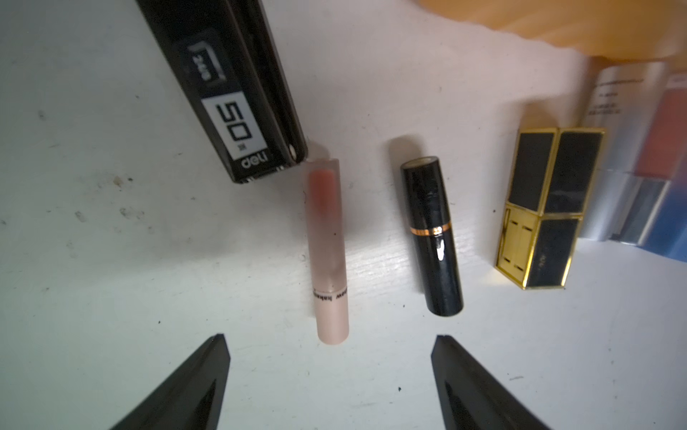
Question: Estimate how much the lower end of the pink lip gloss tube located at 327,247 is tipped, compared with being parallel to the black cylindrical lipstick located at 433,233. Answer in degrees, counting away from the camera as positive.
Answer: 3

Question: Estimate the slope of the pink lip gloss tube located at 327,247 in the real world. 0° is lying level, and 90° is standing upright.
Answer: 2°

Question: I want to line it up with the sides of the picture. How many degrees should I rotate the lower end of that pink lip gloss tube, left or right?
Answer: turn it 4° left

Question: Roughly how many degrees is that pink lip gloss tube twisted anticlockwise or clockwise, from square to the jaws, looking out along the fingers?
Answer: 3° anticlockwise

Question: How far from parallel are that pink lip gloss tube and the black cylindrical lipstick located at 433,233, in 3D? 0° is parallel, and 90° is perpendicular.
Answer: 13°

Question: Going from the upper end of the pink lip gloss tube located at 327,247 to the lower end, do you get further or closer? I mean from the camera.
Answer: further

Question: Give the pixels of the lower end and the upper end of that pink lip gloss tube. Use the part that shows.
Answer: 334,344 and 320,159

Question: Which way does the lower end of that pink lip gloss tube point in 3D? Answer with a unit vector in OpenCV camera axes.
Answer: [0.05, 0.94, 0.34]

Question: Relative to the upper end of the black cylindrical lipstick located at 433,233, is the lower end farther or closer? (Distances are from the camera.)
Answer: farther

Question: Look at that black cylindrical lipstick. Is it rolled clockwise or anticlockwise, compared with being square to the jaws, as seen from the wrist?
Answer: anticlockwise

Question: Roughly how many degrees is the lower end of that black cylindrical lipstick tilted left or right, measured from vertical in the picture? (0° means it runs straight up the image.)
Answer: 10° right

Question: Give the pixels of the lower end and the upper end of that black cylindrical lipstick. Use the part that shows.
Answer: 447,316 and 420,157

